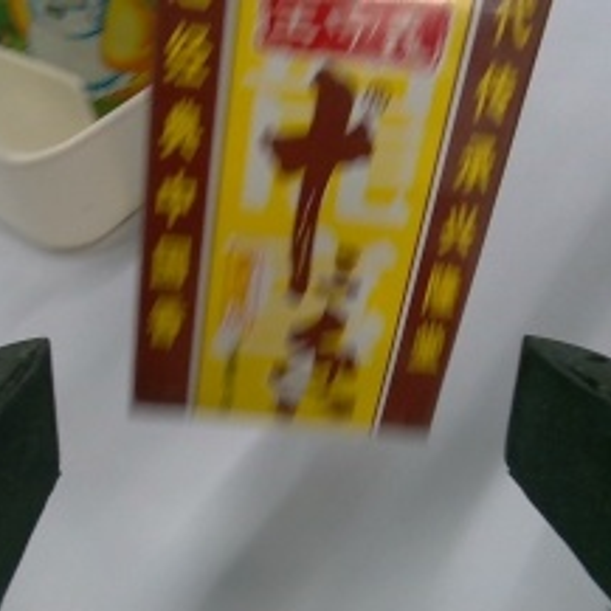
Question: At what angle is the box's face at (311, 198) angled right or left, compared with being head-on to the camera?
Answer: 8° right.

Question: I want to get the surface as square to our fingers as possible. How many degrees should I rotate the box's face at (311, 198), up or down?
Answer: 0°.

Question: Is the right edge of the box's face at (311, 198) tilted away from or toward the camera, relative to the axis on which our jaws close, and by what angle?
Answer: 1° toward.

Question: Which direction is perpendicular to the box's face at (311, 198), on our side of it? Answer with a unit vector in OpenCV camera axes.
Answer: (0.12, 0.25, -0.96)

